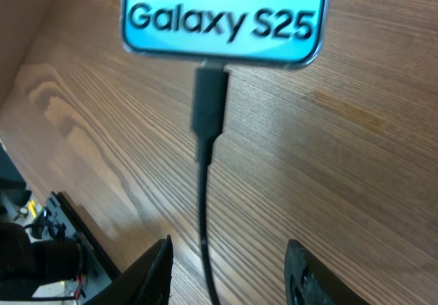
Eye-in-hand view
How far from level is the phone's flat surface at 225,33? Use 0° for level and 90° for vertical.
26°
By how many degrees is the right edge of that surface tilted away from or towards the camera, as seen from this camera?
towards by 11°
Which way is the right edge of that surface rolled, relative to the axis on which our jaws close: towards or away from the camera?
towards
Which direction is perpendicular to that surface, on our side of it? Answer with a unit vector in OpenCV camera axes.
(-0.21, 0.14, -0.97)
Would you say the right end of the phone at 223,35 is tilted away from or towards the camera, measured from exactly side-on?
towards
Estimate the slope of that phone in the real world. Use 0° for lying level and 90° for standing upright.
20°
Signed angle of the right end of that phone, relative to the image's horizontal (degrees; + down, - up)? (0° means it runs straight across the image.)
3
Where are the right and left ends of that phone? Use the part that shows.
322,40 and 121,30
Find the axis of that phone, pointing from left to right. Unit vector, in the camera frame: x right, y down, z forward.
(0.97, 0.12, -0.20)
